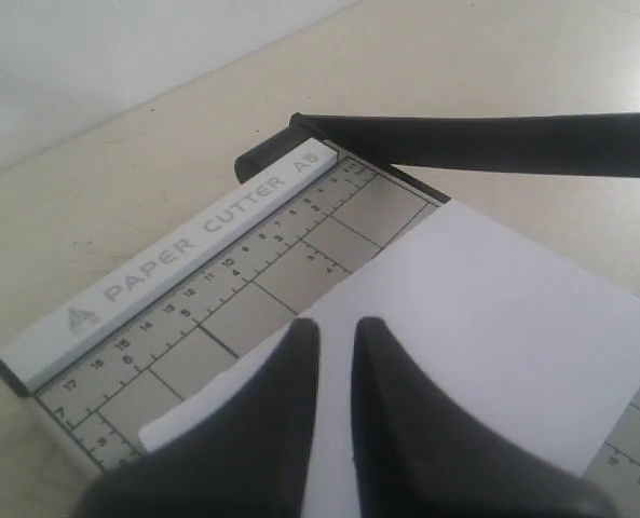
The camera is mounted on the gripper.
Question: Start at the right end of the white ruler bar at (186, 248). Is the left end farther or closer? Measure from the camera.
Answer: closer

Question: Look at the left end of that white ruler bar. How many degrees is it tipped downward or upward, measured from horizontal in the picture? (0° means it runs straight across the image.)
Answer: down by 36 degrees

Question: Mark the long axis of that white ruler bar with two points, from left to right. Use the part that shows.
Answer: (12, 373) and (331, 144)

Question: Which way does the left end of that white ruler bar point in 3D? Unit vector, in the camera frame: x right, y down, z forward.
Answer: (-0.63, 0.57, -0.52)

